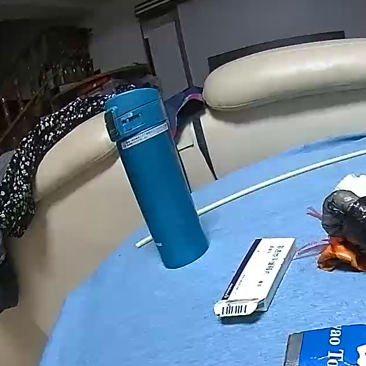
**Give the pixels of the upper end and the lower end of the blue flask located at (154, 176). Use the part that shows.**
(127, 88) and (189, 263)

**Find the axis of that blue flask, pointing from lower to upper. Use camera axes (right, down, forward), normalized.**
[-0.34, -0.90, -0.26]

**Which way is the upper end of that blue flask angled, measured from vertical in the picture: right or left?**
Left

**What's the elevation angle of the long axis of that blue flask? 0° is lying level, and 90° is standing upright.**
88 degrees

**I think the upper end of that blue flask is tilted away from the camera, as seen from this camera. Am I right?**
No

